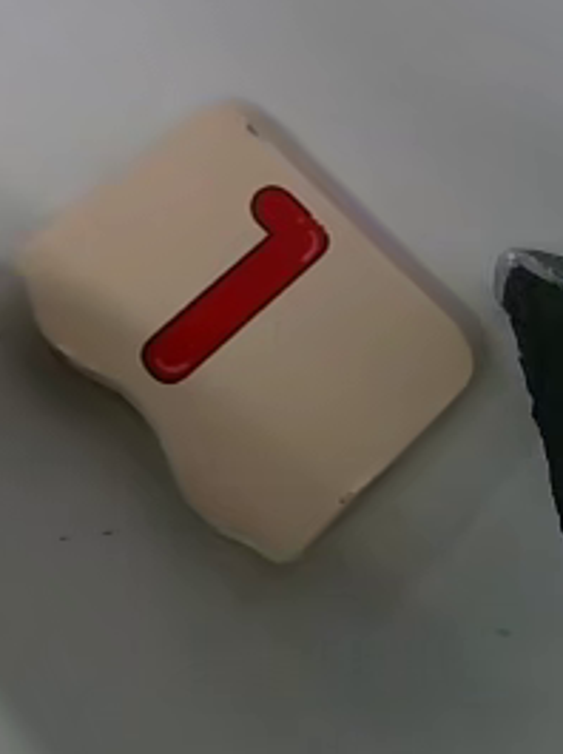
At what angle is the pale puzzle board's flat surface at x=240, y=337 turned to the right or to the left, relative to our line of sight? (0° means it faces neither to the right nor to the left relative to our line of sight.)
right by 6°
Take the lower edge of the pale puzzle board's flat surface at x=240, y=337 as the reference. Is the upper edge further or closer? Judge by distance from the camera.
further
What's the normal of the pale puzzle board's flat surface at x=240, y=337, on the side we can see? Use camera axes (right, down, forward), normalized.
[0.13, -0.28, -0.95]
